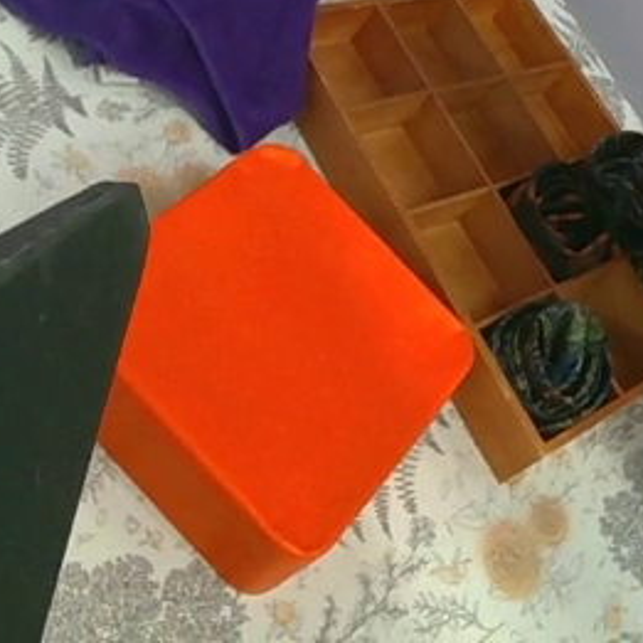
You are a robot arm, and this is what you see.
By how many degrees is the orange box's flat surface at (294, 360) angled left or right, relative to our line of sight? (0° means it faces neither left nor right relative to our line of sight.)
27 deg right
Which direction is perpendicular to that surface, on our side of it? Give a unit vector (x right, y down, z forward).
(0.44, -0.42, -0.80)
